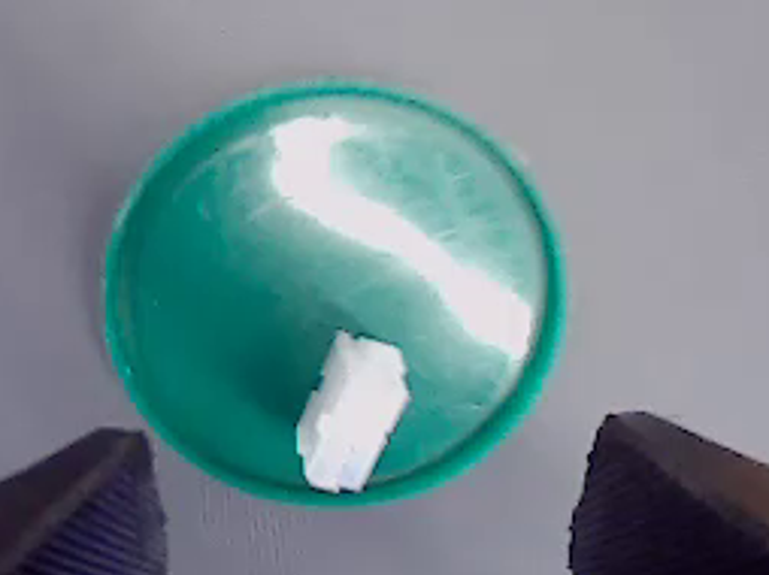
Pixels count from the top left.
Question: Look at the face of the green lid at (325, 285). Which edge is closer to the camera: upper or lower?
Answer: Upper.

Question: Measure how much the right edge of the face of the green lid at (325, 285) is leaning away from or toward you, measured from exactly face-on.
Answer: 0°.

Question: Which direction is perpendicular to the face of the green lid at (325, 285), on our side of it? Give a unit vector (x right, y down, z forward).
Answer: x=0.06, y=0.20, z=-0.98

